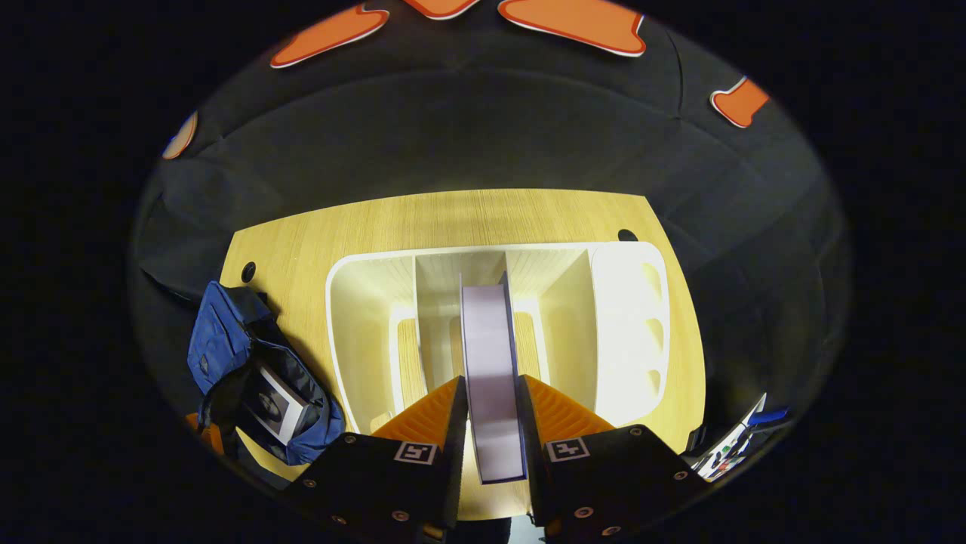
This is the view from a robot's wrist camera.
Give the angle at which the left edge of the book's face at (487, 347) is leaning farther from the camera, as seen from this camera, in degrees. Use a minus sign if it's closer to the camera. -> -7
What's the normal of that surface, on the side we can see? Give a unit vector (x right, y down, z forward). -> x=0.10, y=-0.36, z=-0.93
